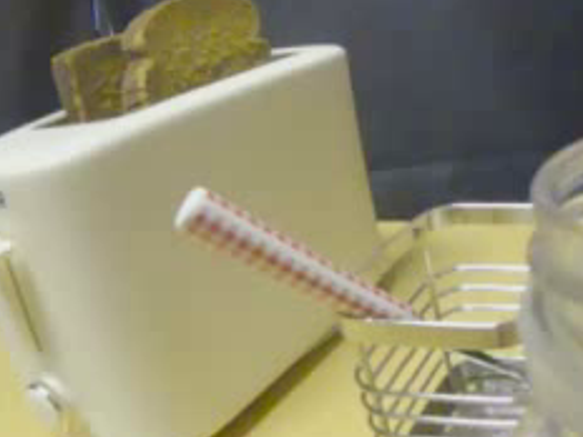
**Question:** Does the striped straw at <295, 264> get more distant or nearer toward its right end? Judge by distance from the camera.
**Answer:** More distant.

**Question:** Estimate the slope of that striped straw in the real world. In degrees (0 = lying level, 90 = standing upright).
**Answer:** 48 degrees.

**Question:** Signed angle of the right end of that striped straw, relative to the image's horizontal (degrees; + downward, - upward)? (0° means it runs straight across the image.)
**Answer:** 28

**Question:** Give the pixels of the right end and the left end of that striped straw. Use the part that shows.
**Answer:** <411, 324> and <182, 203>

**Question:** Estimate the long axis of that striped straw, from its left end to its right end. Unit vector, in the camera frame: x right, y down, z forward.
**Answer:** (0.82, 0.50, 0.27)

